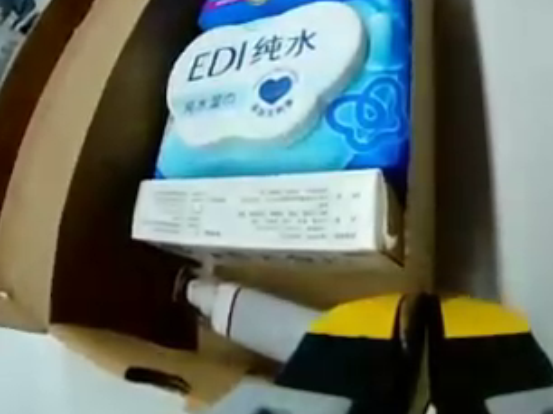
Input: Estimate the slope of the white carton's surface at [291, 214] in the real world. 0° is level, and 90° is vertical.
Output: 4 deg.
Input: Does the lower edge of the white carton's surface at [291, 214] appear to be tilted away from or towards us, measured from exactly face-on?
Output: Towards.
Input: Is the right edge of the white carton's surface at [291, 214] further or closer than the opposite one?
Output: Closer.
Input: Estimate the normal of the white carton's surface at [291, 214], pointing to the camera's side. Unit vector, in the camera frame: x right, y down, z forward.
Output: (-0.46, -0.38, -0.80)
